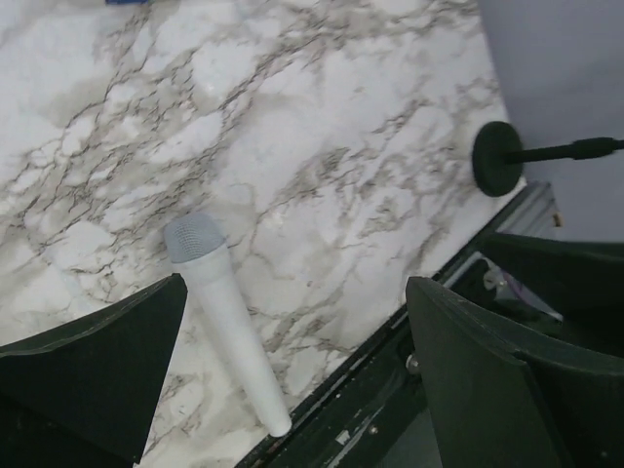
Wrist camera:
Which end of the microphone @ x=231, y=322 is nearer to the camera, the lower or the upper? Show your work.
Ends: upper x=182, y=217; lower x=284, y=434
Axis, lower to upper (right, down, forward): [-0.30, -0.89, -0.35]
Result: The upper end.
